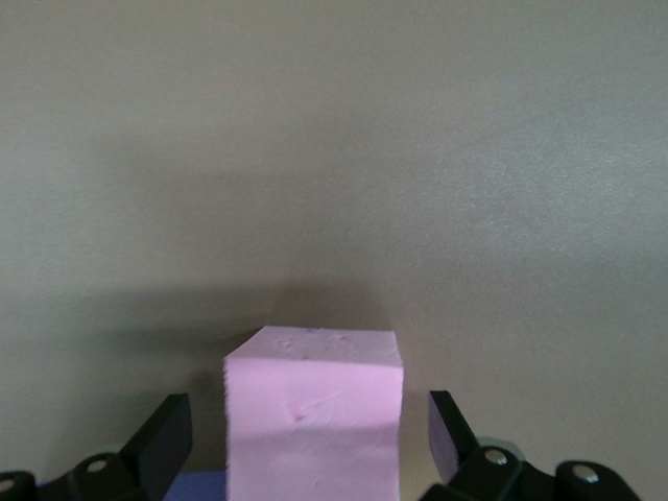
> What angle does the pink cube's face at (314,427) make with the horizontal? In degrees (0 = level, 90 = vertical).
5 deg
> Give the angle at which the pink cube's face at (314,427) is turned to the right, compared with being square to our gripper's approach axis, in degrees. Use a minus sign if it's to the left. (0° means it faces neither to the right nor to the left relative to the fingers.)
-3
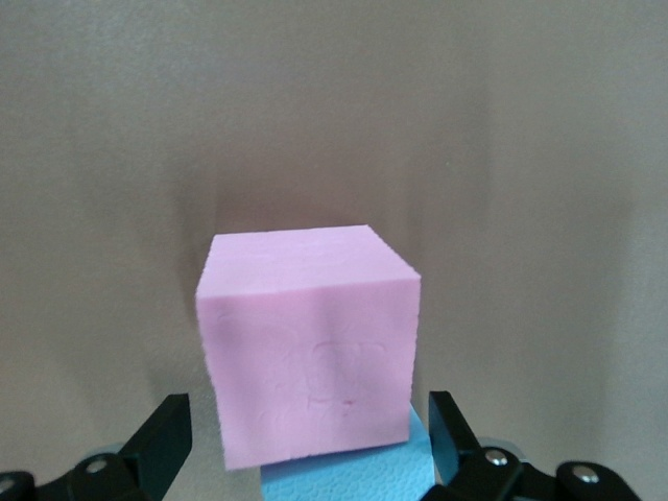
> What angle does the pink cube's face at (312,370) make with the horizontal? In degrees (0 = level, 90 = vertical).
2 deg
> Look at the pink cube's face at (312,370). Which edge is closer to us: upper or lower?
the upper edge
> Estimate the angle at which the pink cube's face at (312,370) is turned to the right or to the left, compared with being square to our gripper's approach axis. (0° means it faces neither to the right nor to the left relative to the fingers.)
11 deg to the right
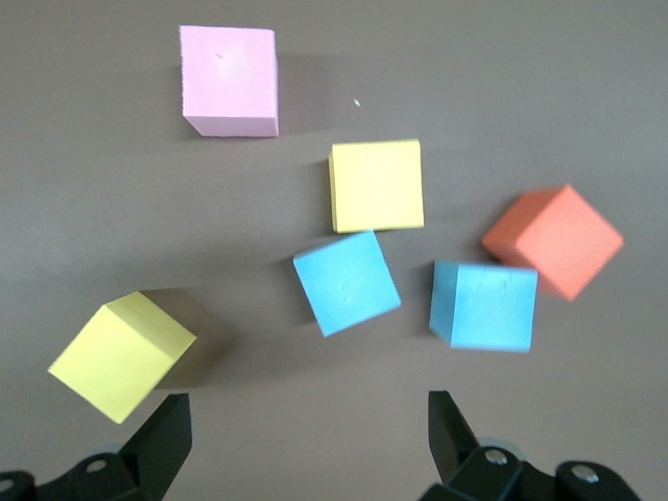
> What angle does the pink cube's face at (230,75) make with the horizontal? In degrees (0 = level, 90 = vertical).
1 deg
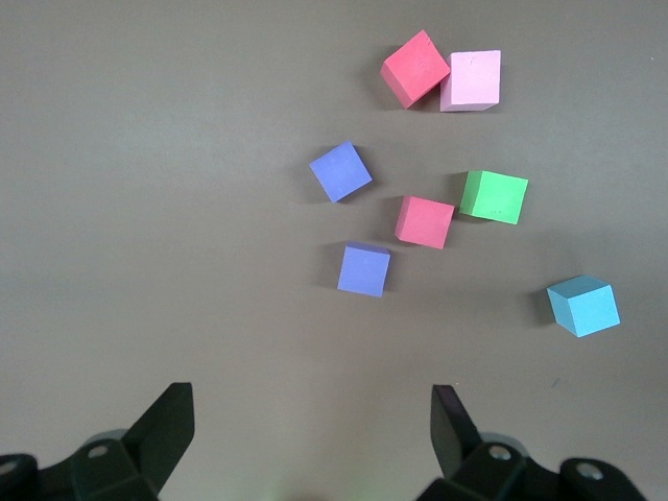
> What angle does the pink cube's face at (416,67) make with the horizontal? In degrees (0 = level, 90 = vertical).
1 deg
